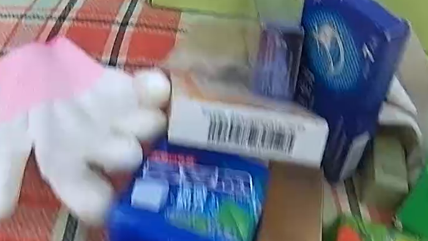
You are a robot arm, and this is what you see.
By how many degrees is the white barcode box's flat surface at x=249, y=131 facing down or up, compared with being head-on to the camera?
15° down
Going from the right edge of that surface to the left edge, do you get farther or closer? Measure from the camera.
Closer
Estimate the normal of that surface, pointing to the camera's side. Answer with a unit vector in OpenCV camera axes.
[0.09, 0.22, -0.97]
